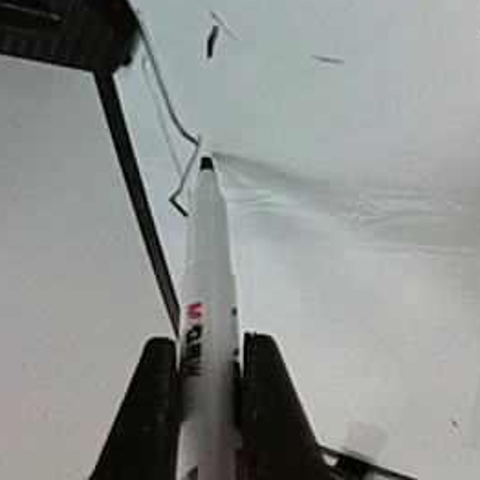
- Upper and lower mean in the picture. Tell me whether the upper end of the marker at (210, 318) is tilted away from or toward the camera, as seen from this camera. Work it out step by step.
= Ends: upper (210, 158); lower (211, 479)
Axis, lower to upper (right, down, forward): (-0.04, -0.64, 0.76)
Result: Away.
